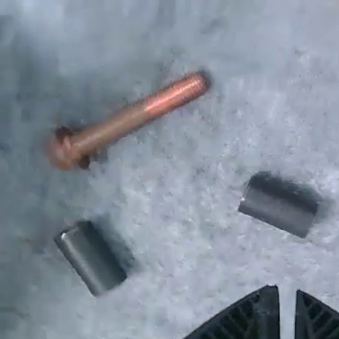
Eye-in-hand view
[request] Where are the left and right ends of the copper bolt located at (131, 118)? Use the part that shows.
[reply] (50, 160) and (205, 79)
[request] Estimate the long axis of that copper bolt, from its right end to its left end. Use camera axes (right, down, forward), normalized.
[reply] [-0.84, 0.46, 0.28]
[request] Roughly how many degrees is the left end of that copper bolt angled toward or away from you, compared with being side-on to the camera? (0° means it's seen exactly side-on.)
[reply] Away by 17°
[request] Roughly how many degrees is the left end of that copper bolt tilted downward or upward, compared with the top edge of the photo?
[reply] Down by 28°
